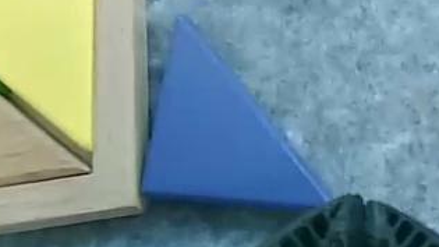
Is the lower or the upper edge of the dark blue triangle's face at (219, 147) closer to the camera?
the lower edge
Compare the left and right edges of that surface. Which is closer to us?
the right edge
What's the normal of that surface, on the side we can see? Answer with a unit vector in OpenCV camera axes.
x=-0.29, y=-0.35, z=-0.89
